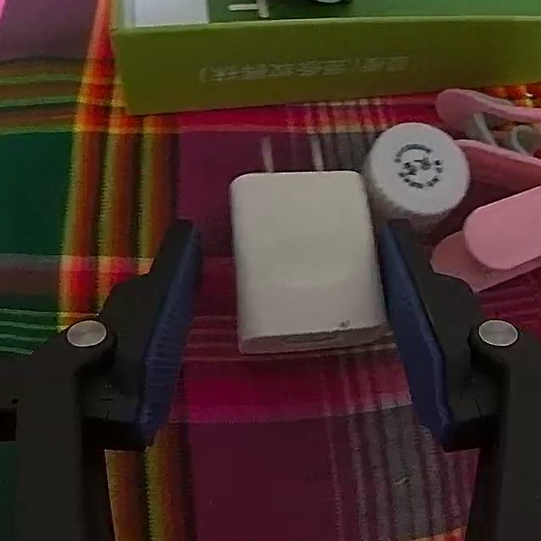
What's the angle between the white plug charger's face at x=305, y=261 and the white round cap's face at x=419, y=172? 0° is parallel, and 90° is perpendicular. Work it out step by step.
Normal (right, down, forward): (0.08, -0.29, -0.95)
Other normal: (0.09, -0.29, -0.95)
Result: 1°
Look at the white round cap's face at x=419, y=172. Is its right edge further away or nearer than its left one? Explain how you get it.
Normal (right, down, forward): (0.09, -0.29, -0.95)
Result: Further away
